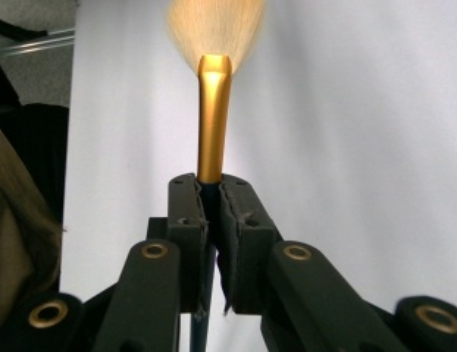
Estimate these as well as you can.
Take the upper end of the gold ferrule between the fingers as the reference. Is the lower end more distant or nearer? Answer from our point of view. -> More distant.
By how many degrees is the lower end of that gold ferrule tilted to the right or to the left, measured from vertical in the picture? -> 4° to the left.
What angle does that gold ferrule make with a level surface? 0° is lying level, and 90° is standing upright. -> 45°.
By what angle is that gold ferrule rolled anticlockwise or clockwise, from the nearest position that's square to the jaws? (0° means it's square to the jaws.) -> 1° clockwise.
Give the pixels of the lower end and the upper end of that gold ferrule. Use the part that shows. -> <208, 182> and <217, 55>
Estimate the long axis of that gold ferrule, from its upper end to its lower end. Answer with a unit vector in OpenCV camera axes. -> x=-0.09, y=0.92, z=0.39
